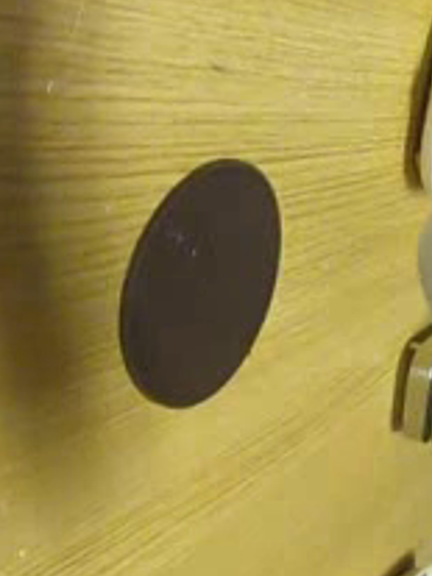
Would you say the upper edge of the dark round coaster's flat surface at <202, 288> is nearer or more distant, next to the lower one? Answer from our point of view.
nearer
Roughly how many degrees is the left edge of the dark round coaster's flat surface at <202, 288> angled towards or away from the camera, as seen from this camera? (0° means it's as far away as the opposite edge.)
towards the camera by 55°
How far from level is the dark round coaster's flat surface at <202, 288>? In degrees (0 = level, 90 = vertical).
0°
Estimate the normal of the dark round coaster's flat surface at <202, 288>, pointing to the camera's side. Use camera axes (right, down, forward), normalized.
(0.80, 0.25, -0.54)
